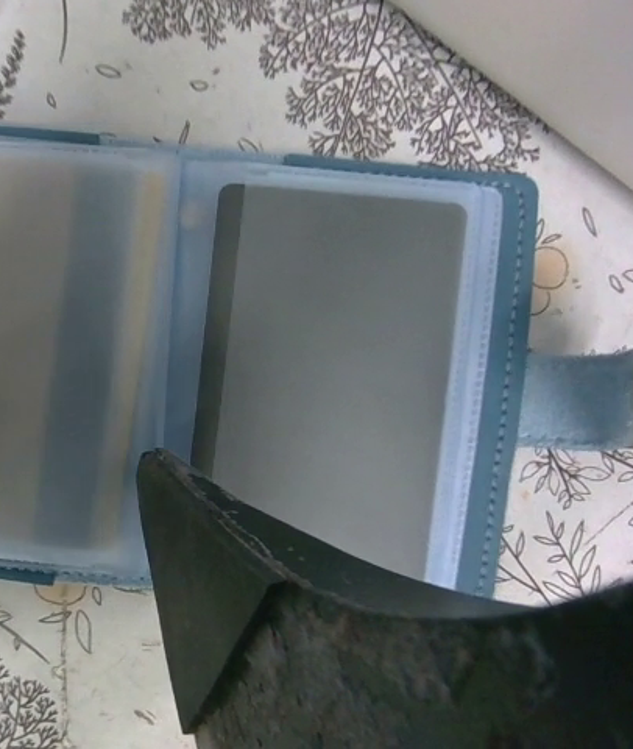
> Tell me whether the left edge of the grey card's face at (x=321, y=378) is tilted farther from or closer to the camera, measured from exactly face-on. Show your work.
Normal (right, down, forward): [0.39, 0.06, -0.92]
Result: closer
